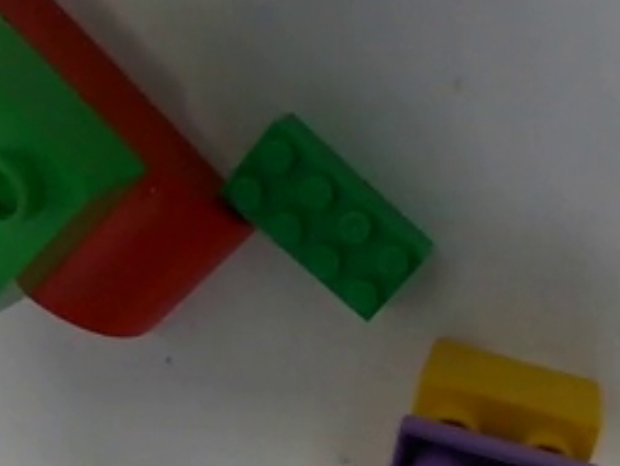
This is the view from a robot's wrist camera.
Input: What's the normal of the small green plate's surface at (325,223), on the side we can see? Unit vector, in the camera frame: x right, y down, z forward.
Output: [-0.24, 0.24, -0.94]
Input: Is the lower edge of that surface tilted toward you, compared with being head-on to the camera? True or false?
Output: false
